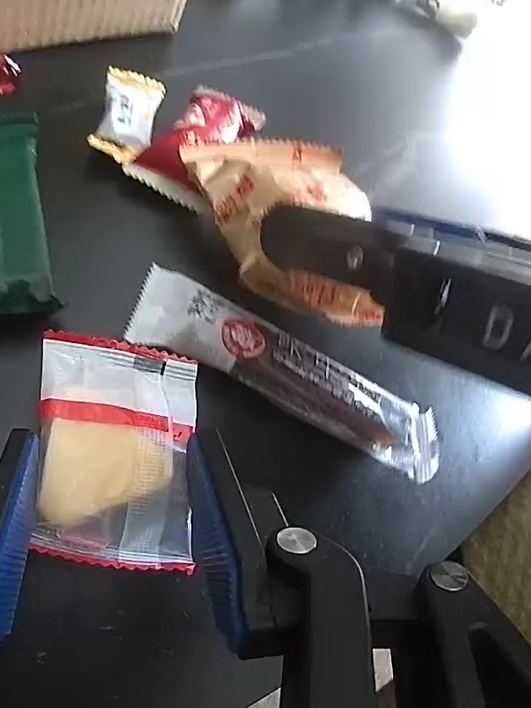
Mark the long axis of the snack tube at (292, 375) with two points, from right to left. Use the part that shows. (441, 463) and (139, 288)
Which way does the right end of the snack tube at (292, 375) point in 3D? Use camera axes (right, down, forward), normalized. x=0.86, y=0.49, z=0.12
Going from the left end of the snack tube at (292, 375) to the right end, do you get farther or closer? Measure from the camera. Farther
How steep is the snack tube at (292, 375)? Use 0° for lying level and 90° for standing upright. 2°
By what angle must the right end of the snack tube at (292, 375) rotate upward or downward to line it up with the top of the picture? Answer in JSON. {"turn": "up", "degrees": 30}
